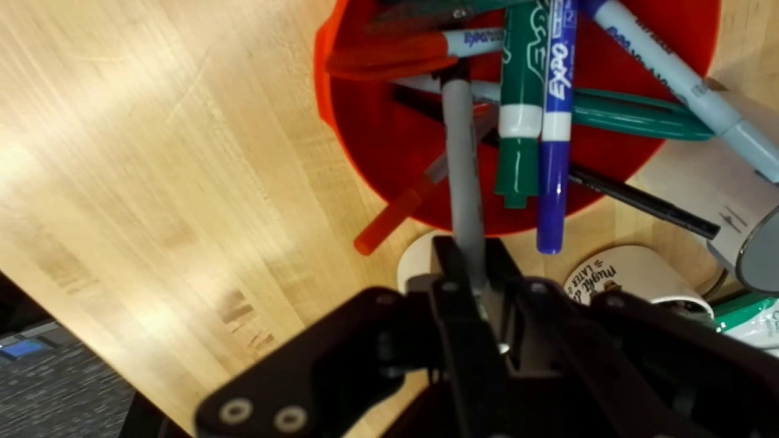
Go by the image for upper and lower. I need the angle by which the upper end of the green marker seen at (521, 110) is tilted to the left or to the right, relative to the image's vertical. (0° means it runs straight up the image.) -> to the right by 4 degrees
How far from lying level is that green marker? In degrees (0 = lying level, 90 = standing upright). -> 34 degrees
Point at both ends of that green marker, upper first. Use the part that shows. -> (528, 0) and (514, 208)
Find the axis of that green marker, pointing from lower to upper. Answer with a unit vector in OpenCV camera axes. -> [0.06, -1.00, -0.01]
